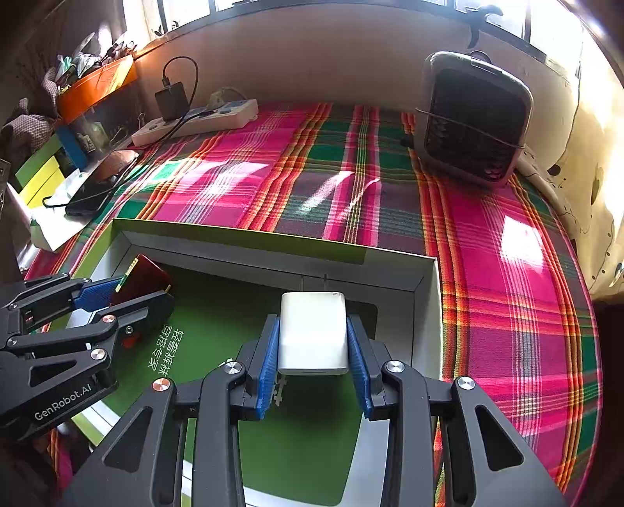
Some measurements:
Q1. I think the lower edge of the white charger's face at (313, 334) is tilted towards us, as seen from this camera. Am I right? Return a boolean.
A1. true

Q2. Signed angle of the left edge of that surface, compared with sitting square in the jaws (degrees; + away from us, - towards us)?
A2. 1

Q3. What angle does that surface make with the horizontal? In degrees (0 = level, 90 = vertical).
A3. 3°

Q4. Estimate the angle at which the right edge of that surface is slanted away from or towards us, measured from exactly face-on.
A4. 0°

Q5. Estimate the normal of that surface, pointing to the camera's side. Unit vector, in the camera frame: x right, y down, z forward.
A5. [0.00, -0.64, -0.77]

